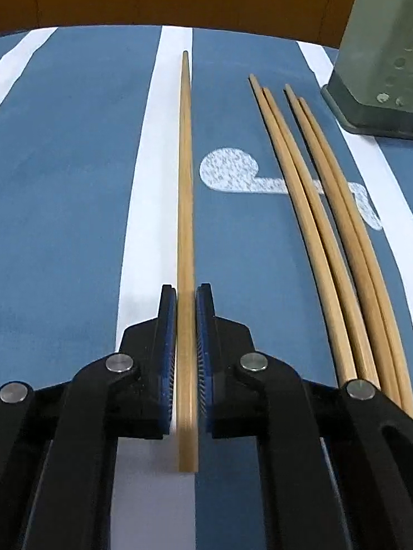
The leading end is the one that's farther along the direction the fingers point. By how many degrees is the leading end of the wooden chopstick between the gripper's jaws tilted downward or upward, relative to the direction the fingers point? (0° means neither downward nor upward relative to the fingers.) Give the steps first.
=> Ends: upper (184, 51); lower (187, 473)
Axis, lower to upper (right, down, forward): x=-0.04, y=-0.89, z=0.46
Fingers: x=-0.07, y=-0.44, z=0.89
Result: up by 36°
